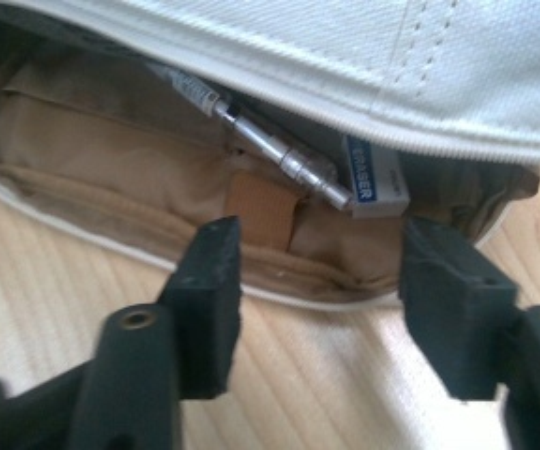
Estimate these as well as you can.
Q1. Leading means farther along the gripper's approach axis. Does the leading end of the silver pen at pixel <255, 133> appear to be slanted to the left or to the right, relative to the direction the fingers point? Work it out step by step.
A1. Ends: left <150, 58>; right <349, 202>
Axis, right to left (right, down, forward): x=-0.74, y=-0.59, z=0.32
Fingers: x=0.03, y=-0.31, z=0.95
Result: To the left.

